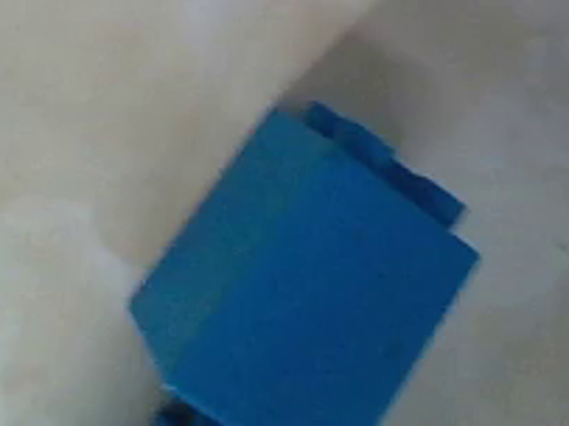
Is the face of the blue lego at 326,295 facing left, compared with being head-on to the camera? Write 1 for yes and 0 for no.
0

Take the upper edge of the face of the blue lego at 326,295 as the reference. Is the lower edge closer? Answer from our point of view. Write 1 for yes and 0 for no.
0

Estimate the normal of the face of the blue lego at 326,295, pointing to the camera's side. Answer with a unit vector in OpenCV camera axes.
(0.29, 0.24, -0.93)

